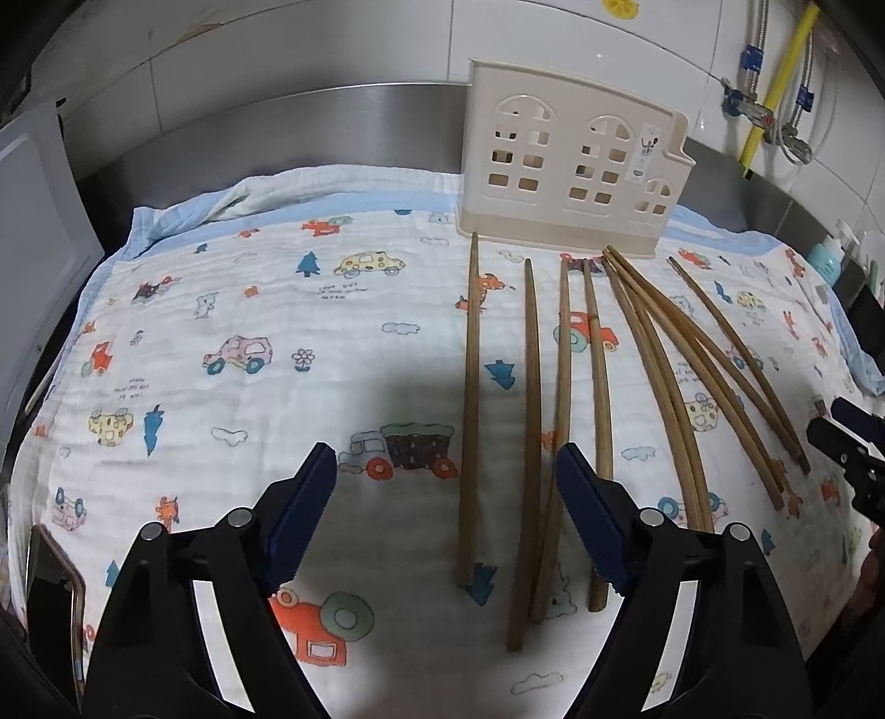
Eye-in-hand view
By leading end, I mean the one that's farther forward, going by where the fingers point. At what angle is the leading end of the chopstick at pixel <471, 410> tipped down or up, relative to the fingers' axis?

37 deg up.

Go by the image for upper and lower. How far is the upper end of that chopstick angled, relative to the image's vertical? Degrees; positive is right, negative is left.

2

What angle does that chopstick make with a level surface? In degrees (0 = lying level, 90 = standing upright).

1 deg.

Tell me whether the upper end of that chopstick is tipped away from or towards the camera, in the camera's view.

Away.

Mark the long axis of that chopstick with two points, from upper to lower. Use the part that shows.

<473, 232> and <463, 586>

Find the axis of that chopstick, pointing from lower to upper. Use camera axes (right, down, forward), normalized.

x=0.07, y=-0.80, z=0.60

